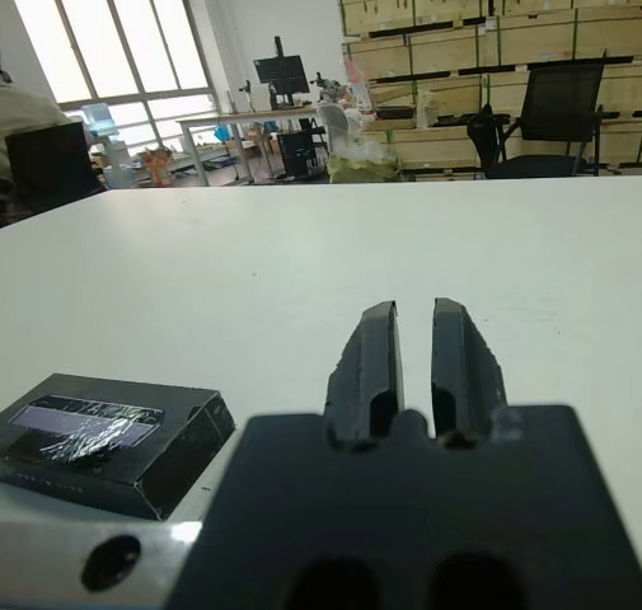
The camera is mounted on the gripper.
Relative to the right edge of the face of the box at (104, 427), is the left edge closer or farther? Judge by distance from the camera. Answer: Farther
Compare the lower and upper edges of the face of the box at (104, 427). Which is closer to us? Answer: The lower edge
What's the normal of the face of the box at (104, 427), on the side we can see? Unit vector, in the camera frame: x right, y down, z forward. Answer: (-0.23, -0.84, -0.49)
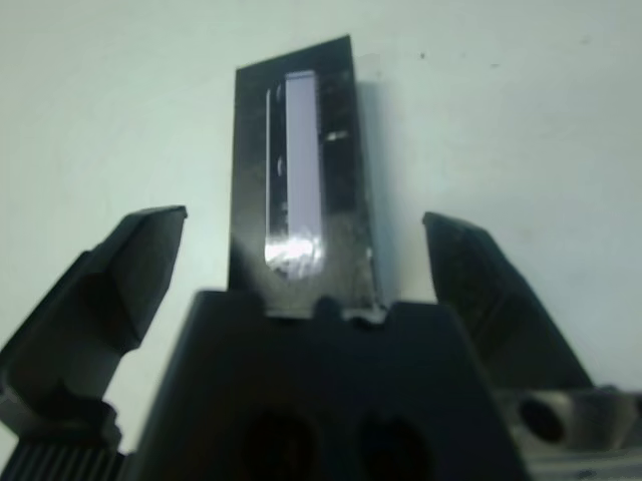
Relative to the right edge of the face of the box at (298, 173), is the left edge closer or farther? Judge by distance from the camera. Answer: Farther
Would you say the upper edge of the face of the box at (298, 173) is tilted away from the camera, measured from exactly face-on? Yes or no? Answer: Yes
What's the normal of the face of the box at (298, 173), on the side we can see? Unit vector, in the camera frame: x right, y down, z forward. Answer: (-0.24, -0.28, -0.93)
